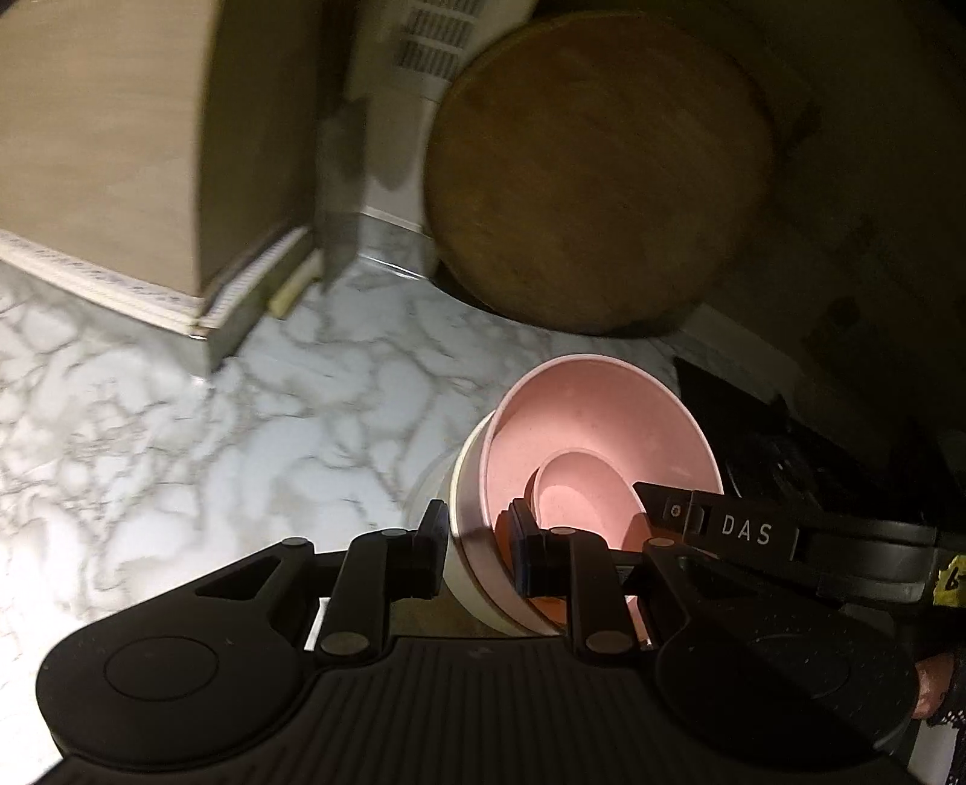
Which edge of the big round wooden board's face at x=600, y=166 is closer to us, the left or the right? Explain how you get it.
Normal (right, down, forward): x=0.09, y=0.79, z=-0.61
Result: left
